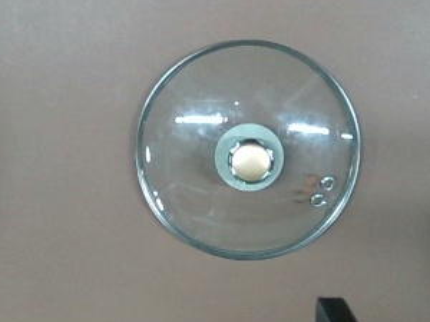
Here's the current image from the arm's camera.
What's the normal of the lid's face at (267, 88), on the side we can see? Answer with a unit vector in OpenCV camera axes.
x=0.00, y=0.18, z=-0.98
